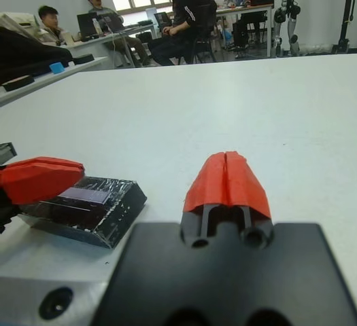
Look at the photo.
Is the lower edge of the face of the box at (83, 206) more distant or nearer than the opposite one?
nearer
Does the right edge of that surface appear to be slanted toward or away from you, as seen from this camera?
toward
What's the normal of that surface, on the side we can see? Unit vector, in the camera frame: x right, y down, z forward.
(-0.30, -0.76, -0.58)
